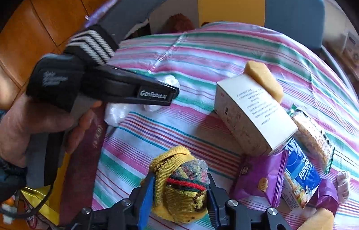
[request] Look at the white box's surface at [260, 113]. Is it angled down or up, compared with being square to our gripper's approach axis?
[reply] Up.
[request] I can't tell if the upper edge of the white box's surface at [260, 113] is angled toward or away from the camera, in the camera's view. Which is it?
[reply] Away.
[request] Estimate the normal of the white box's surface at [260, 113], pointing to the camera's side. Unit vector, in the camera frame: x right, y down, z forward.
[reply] [-0.15, -0.58, -0.80]
